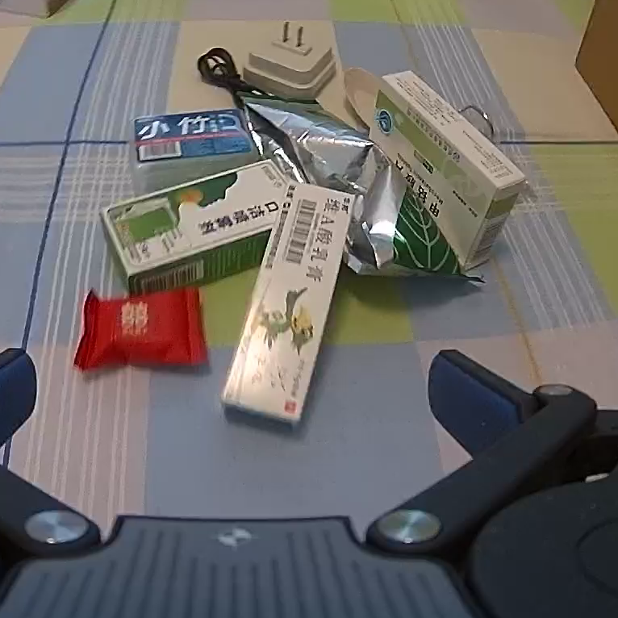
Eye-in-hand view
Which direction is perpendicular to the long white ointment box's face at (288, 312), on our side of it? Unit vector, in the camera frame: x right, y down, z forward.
[0.06, -0.33, -0.94]
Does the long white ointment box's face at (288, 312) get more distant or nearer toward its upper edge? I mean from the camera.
more distant
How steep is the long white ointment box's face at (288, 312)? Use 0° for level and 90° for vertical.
14 deg
